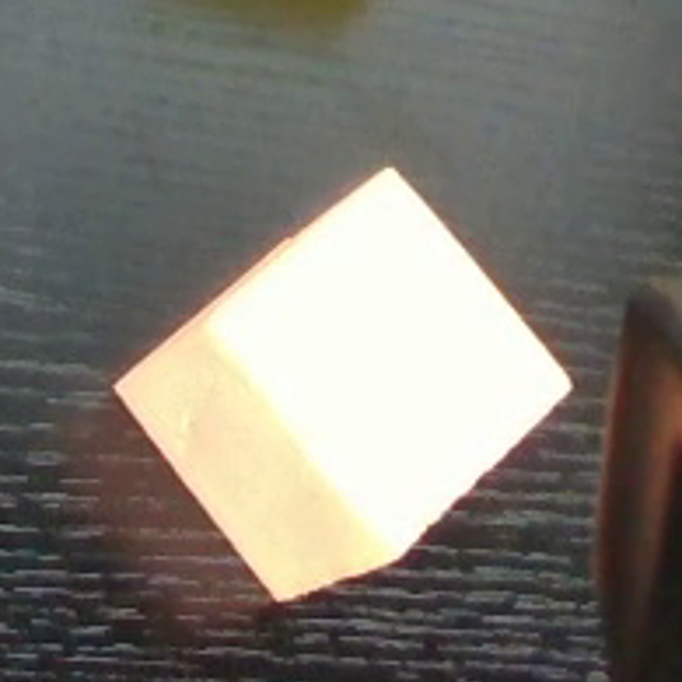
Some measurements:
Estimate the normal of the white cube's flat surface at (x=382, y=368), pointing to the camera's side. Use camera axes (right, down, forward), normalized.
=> [0.42, -0.28, -0.86]
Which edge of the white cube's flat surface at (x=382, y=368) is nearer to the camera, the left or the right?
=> left
